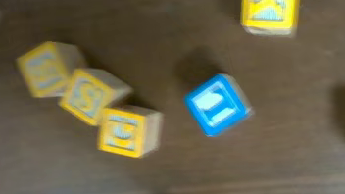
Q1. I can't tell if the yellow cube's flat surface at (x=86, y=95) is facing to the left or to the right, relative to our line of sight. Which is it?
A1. To the left.

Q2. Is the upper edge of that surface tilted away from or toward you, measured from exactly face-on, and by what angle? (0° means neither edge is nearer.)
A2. 5° toward me.

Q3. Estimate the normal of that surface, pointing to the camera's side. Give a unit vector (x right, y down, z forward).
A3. (-0.29, 0.07, -0.95)

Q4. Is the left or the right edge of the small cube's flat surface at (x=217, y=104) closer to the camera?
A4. The right edge.

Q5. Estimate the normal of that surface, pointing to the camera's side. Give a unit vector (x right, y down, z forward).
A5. (-0.32, 0.03, -0.95)

